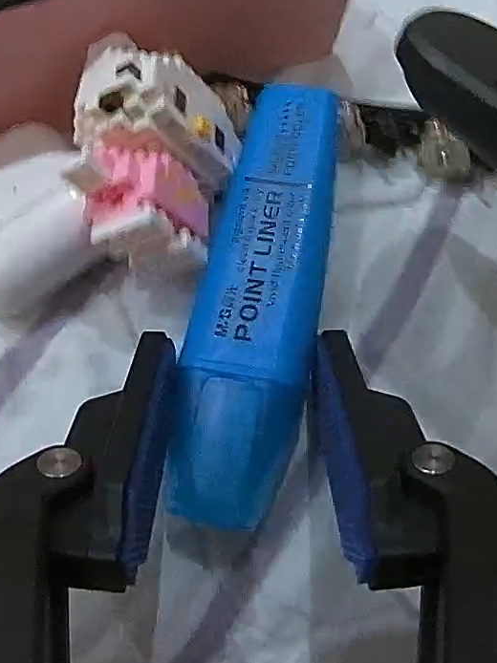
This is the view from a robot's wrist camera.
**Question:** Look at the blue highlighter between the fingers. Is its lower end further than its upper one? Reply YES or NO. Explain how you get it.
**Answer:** Ends: lower column 211, row 526; upper column 300, row 85
Axis, upper to lower (right, down, forward): x=-0.19, y=0.92, z=-0.34
Result: NO

